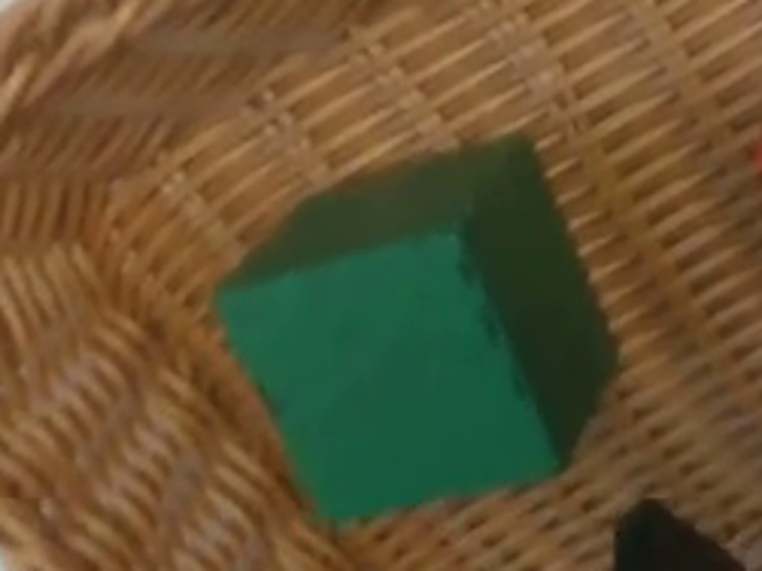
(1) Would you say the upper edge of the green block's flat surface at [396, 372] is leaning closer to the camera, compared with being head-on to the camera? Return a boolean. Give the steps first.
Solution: Normal (right, down, forward): (-0.30, 0.41, -0.86)
Result: True
